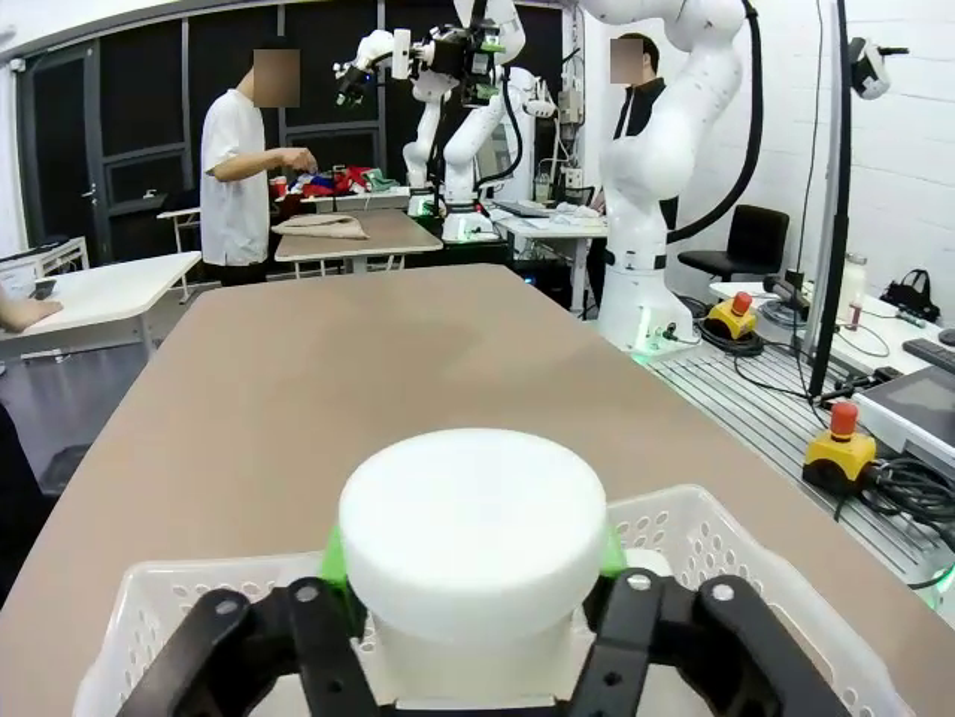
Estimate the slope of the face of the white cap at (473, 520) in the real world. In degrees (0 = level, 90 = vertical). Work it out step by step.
Normal (right, down, forward): [-0.02, -0.91, -0.41]
Up: [0.00, -0.92, -0.38]
Result: 2°
